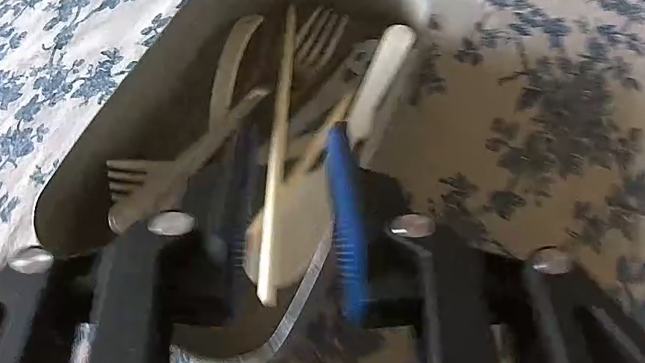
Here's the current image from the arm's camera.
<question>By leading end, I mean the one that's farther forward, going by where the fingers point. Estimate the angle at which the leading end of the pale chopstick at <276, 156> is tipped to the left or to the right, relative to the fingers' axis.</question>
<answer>4° to the right.</answer>
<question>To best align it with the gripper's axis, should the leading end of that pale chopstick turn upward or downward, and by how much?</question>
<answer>Turn it 22° downward.</answer>
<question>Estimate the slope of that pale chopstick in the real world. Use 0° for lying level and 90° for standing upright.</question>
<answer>10°.</answer>
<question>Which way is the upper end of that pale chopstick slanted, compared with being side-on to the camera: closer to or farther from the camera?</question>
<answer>Farther from the camera.</answer>
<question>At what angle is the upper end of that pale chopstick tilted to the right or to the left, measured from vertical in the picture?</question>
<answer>6° to the right.</answer>
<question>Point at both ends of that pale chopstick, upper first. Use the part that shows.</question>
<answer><293, 5> and <260, 306></answer>
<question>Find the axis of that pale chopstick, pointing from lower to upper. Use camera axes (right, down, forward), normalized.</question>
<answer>x=0.02, y=-0.83, z=0.55</answer>
